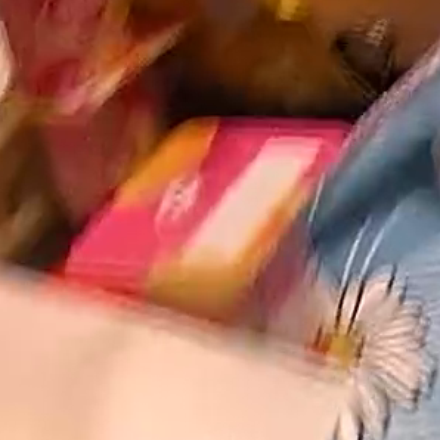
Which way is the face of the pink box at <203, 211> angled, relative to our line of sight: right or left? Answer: Left
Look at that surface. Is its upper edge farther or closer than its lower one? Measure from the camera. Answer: Farther
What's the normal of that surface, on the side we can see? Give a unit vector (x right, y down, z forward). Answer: x=-0.25, y=-0.79, z=-0.56
